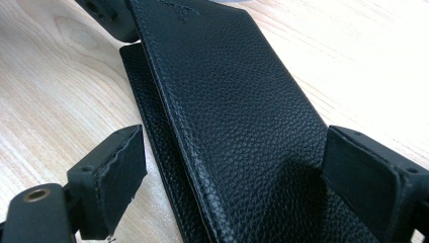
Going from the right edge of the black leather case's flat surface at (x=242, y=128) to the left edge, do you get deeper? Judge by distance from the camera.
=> no
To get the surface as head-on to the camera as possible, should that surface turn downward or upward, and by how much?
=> turn it 31° down
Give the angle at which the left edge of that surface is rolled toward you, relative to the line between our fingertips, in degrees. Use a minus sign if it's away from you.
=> 18
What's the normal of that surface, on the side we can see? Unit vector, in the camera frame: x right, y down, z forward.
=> (0.32, -0.49, -0.81)
